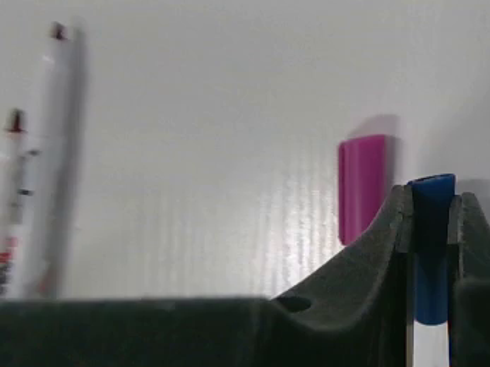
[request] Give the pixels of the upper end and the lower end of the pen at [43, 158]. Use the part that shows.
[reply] [59, 24] and [27, 298]
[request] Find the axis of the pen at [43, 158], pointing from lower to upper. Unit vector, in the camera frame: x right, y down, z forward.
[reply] (0.14, -0.95, -0.29)
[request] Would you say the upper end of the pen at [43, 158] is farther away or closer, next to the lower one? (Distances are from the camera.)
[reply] Closer.
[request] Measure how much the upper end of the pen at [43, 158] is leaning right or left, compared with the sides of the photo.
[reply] Right by 7°.
